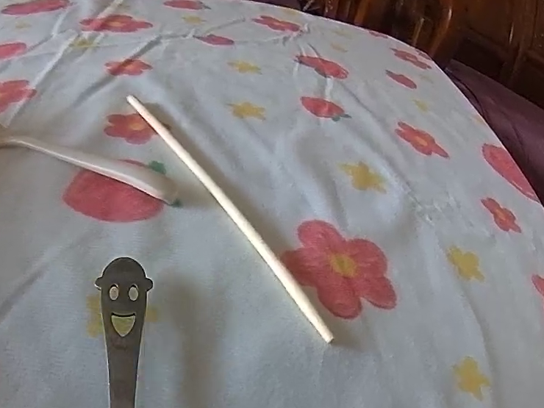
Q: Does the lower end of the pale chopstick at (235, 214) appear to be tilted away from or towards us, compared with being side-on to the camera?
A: towards
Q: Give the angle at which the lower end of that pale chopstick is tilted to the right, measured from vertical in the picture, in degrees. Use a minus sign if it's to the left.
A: 39
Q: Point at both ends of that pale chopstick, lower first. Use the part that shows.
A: (330, 343) and (127, 96)
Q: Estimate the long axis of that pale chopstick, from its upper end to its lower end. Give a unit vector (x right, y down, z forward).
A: x=0.54, y=0.61, z=-0.57
